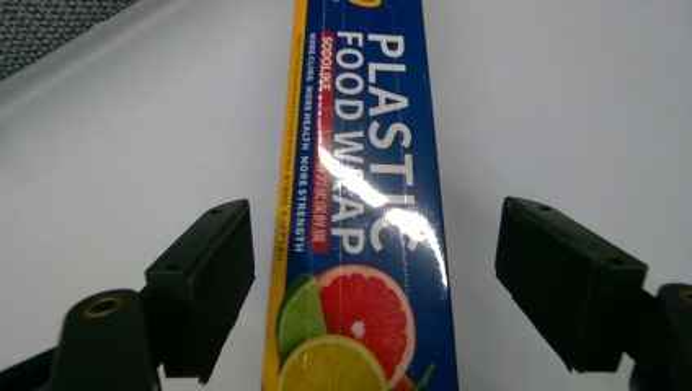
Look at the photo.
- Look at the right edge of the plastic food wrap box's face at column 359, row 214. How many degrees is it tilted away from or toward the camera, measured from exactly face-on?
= 4 degrees away.
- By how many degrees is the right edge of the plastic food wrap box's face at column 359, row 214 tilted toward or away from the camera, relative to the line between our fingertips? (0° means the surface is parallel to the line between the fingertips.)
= 1 degree away.
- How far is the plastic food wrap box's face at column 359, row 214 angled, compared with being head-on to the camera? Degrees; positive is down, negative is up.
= -20
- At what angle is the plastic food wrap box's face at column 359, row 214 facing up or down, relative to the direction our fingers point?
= 41 degrees up.
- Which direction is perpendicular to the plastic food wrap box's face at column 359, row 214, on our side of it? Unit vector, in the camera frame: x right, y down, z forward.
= x=0.02, y=-0.39, z=-0.92
